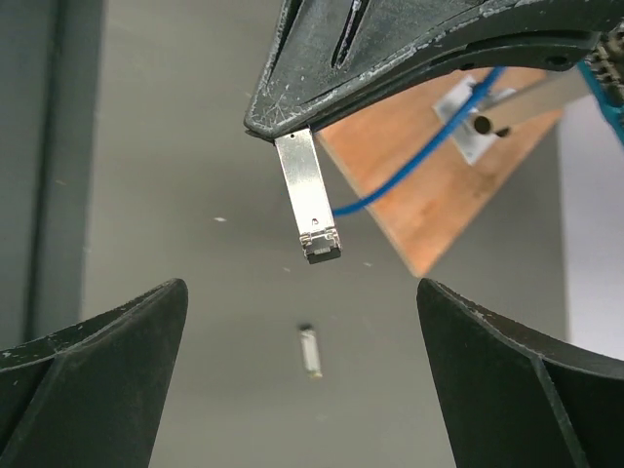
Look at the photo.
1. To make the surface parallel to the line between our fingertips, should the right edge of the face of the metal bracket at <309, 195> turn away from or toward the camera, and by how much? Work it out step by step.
Normal (right, down, forward): (-0.10, 0.10, -0.99)
Line between the fingertips: (1.00, 0.01, 0.01)
Result: turn it 6° away from the camera
